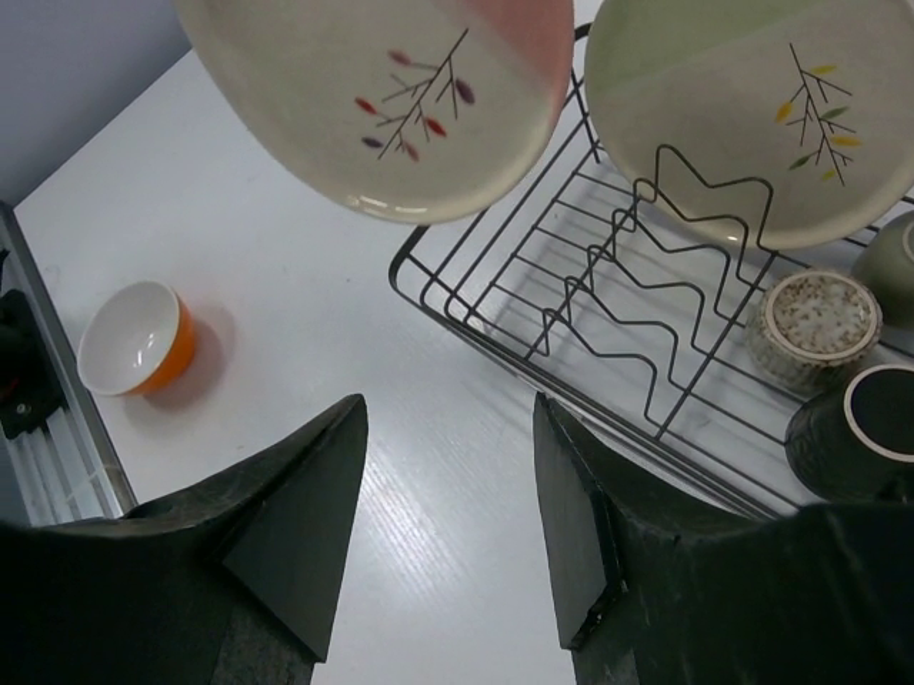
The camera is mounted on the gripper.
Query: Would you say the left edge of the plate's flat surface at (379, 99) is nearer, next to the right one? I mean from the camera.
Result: No
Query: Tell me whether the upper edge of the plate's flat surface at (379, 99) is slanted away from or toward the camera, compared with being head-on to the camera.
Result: Toward
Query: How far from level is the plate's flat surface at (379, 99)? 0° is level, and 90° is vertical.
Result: 64°
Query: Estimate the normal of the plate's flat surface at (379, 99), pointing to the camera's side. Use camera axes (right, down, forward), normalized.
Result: x=-0.35, y=0.68, z=-0.65
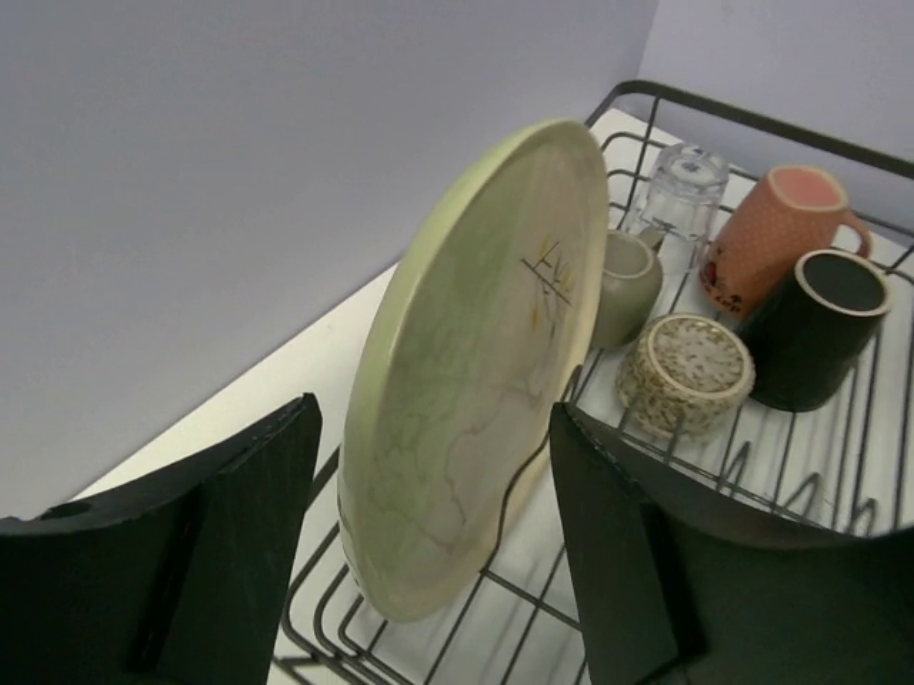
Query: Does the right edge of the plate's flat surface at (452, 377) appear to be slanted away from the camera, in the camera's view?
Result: Yes
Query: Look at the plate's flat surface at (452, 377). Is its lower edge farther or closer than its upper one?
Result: Farther
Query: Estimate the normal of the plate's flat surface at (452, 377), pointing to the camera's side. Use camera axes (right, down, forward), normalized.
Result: x=0.86, y=0.27, z=-0.44
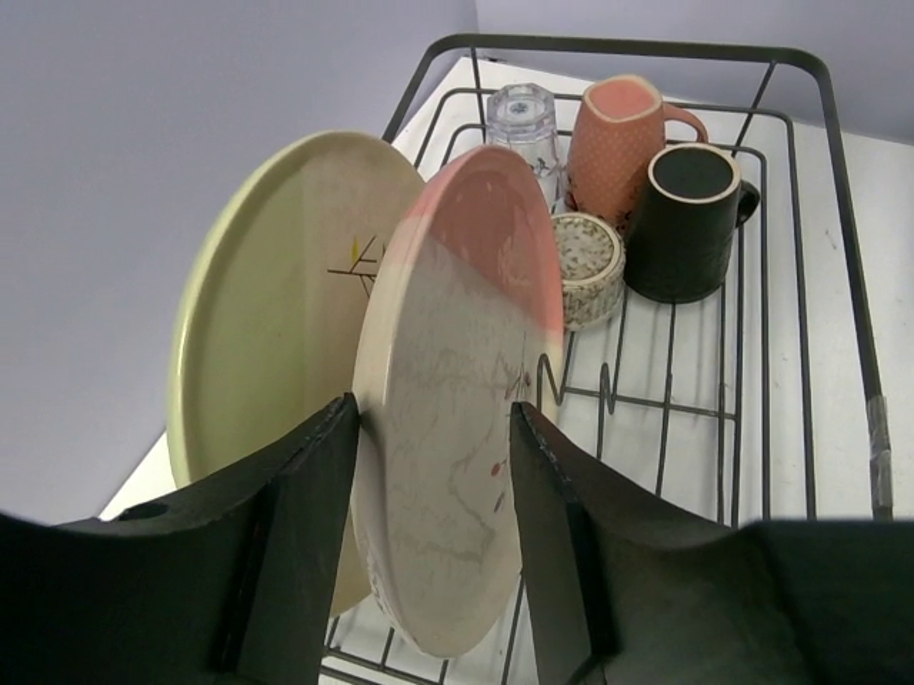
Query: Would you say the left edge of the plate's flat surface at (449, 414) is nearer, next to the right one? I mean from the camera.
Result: Yes
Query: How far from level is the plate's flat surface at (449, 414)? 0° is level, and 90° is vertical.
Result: 78°
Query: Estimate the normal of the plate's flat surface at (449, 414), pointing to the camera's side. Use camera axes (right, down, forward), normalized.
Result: x=0.92, y=0.05, z=-0.39
